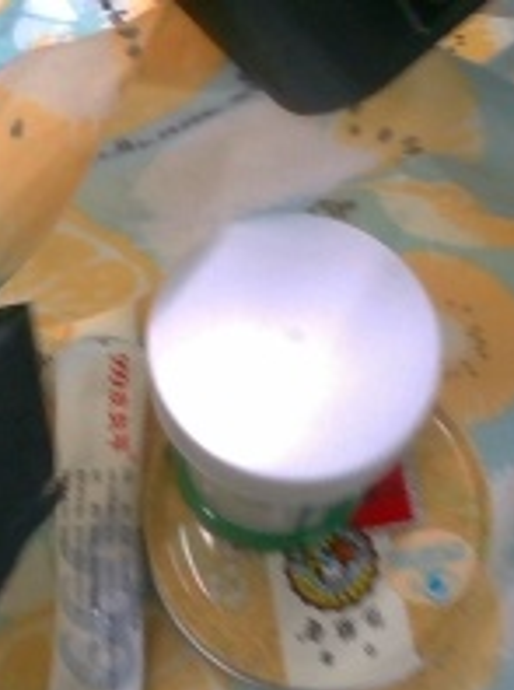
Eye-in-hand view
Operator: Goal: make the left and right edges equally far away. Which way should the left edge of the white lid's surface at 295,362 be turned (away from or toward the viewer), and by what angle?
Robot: turn it away from the viewer by 6 degrees
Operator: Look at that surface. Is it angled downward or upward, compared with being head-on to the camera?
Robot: up
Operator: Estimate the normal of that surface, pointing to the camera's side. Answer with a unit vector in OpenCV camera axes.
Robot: (0.05, -0.45, -0.89)
